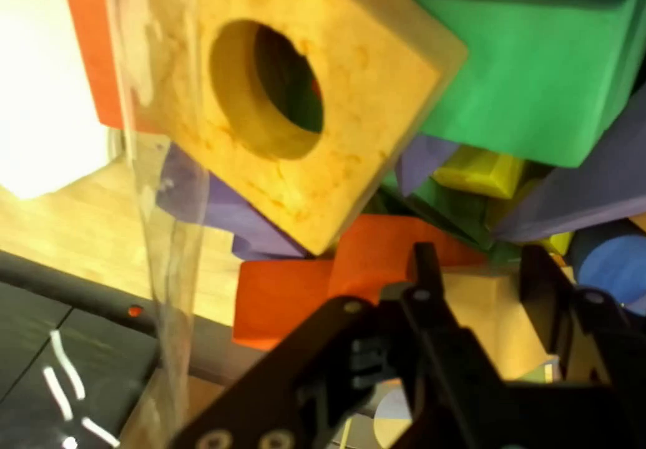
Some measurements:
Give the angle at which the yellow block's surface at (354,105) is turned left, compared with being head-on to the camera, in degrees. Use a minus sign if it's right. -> 30
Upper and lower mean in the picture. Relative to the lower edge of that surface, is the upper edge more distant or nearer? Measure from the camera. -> nearer
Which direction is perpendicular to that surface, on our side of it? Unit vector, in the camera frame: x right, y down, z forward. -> x=-0.51, y=0.53, z=-0.68
